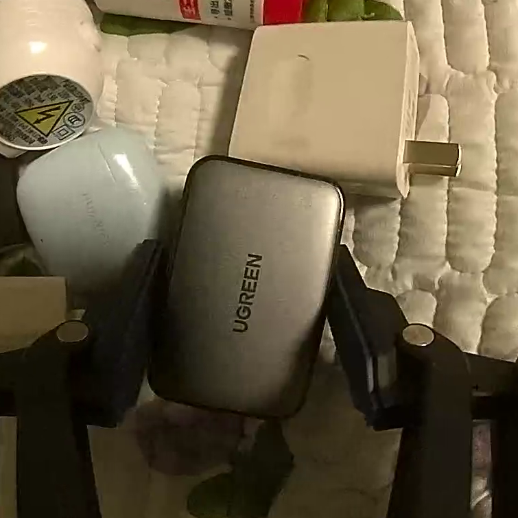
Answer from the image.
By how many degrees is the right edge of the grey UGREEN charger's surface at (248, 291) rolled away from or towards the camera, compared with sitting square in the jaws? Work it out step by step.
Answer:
Normal (right, down, forward): [-0.03, 0.03, -1.00]
Line between the fingertips: [1.00, 0.00, 0.04]
Result: towards by 4 deg
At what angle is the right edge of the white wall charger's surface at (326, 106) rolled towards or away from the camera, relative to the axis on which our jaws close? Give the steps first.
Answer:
Normal (right, down, forward): [-0.41, -0.02, -0.91]
Line between the fingertips: [1.00, 0.00, 0.04]
Result: towards by 26 deg
